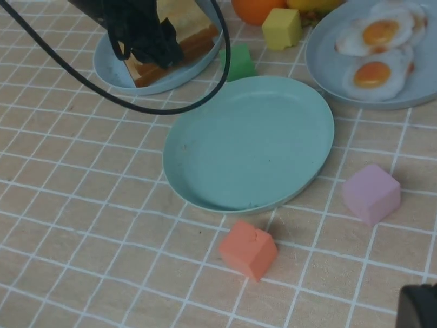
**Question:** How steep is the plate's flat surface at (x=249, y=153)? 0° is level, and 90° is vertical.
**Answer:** 1°

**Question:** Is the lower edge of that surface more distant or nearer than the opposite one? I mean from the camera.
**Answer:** nearer

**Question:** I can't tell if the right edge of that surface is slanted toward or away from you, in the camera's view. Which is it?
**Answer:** toward me

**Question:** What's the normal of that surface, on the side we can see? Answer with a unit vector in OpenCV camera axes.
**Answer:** [-0.31, -0.60, -0.73]

